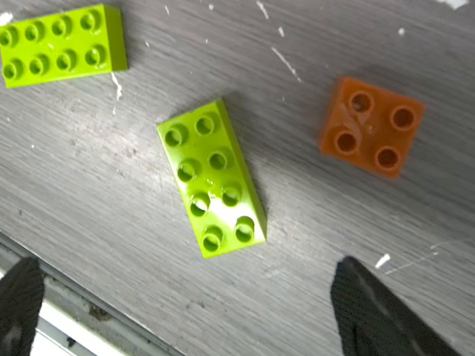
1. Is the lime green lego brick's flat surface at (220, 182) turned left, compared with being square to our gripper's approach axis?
yes
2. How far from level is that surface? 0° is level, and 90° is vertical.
3°
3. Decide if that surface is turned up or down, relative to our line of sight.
down
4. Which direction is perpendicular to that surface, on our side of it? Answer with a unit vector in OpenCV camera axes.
(-0.08, 0.35, -0.94)
